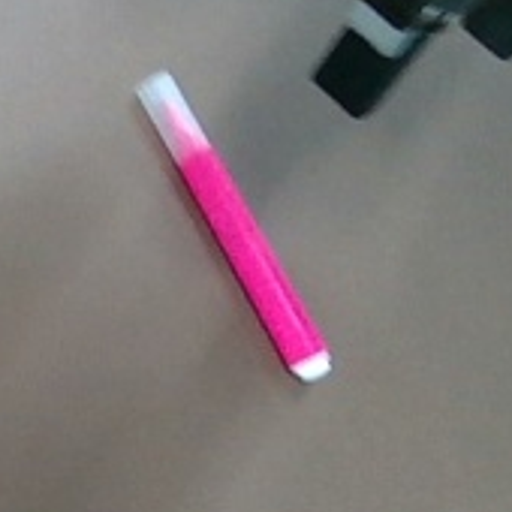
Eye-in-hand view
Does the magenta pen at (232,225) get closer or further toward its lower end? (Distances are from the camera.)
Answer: closer
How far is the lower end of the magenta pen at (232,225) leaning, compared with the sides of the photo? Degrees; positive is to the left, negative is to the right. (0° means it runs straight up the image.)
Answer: -29
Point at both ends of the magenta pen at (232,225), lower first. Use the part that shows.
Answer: (319,380) and (149,76)
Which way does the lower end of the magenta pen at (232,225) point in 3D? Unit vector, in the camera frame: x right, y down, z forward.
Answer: [0.47, 0.88, -0.12]
